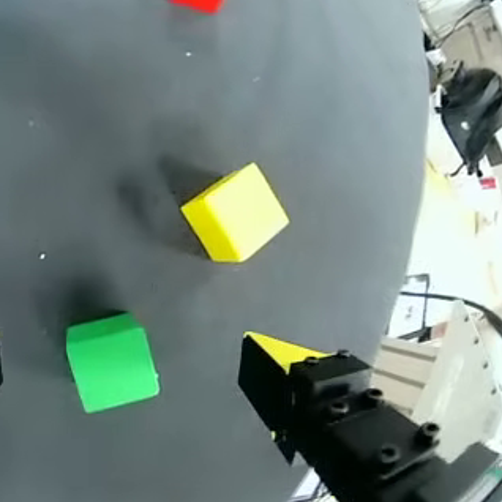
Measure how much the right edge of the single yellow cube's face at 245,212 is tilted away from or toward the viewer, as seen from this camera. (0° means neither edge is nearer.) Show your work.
Normal (right, down, forward): x=0.50, y=-0.01, z=-0.86
Result: 29 degrees away from the viewer

